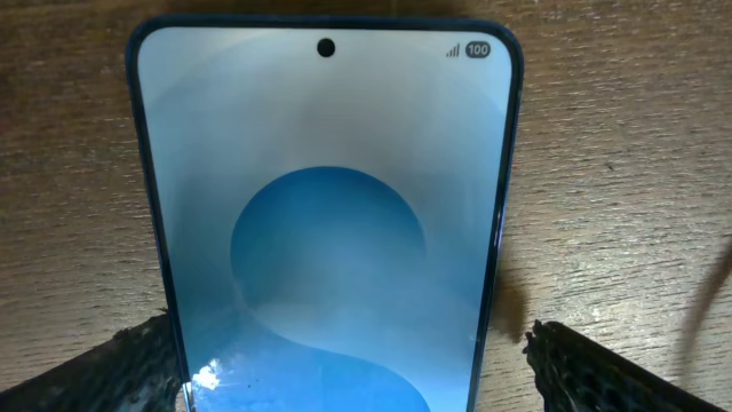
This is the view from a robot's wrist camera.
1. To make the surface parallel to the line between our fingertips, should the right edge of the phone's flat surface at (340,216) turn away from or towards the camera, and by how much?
Turn it towards the camera by 3°.
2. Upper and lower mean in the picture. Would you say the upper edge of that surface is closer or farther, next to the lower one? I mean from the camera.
Closer.
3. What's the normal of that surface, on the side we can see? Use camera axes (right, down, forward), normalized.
x=0.05, y=0.31, z=-0.95
